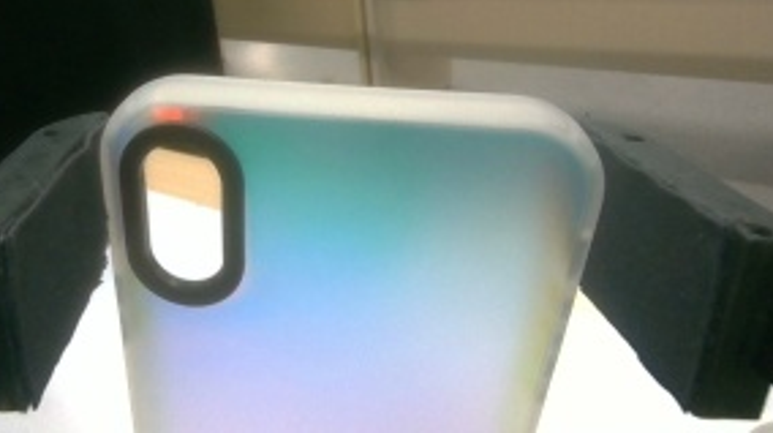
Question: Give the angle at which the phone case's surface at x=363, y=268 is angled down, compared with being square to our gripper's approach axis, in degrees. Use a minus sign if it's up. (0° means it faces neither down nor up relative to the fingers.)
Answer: 1

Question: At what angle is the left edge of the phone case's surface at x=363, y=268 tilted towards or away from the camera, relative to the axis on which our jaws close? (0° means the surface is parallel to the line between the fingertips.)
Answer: Away by 5°

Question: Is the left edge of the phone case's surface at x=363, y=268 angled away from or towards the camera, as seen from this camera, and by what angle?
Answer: Towards by 3°

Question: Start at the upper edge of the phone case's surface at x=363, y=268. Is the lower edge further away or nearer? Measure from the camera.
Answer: Further away

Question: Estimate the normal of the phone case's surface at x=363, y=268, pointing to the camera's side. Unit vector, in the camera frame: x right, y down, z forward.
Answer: x=0.09, y=0.49, z=-0.87

